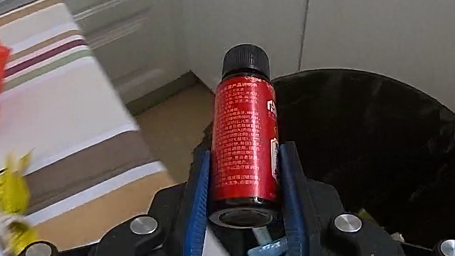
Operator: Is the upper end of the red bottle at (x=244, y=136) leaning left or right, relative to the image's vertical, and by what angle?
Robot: right by 1 degree
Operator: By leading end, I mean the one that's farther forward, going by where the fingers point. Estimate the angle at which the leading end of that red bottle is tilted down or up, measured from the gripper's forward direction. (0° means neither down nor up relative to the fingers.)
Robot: up by 33 degrees
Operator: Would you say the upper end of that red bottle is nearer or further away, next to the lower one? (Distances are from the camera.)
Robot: further away
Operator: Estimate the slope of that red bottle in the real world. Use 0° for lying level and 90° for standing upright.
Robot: 8 degrees
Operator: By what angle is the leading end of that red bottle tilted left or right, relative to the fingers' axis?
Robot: right by 1 degree
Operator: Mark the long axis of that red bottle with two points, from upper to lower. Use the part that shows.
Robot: (x=246, y=44) and (x=243, y=228)
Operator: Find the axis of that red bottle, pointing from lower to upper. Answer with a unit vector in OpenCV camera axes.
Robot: (0.05, -0.85, 0.53)
